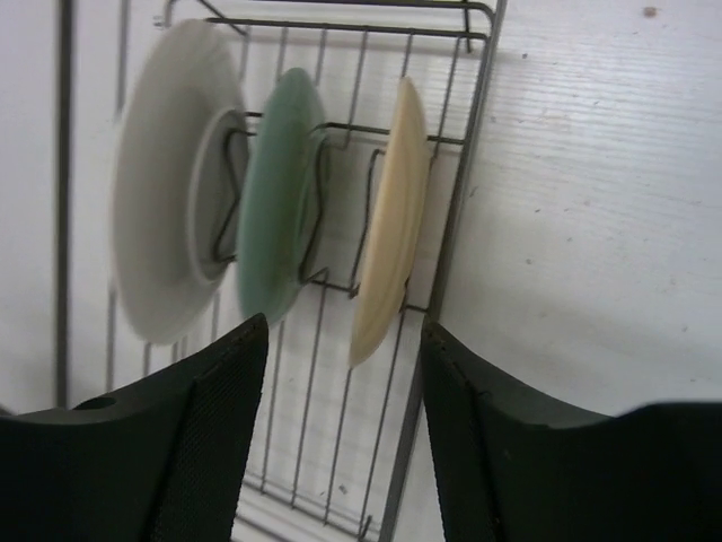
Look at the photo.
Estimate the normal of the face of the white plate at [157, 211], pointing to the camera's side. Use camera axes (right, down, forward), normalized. (0.89, 0.26, -0.37)
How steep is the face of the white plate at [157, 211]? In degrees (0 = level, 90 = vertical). 88°.
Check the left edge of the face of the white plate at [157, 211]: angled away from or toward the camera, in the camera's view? Toward the camera.
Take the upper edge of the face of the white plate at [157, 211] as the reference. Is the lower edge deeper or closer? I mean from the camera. Deeper.
